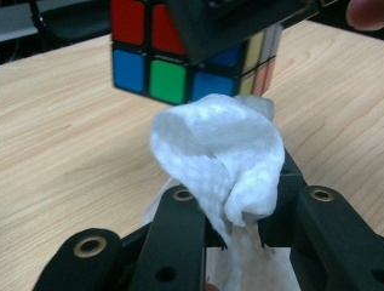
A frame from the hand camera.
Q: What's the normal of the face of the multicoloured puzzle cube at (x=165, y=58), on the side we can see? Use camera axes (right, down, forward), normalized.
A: [-0.47, 0.42, -0.78]
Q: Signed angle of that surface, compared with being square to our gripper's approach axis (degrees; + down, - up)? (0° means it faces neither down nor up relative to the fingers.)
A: 10
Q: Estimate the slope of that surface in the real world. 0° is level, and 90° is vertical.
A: 75 deg
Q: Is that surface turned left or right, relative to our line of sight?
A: left
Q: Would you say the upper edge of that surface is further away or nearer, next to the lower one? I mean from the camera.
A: nearer
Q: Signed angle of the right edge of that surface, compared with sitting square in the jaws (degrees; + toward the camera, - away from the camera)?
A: 24
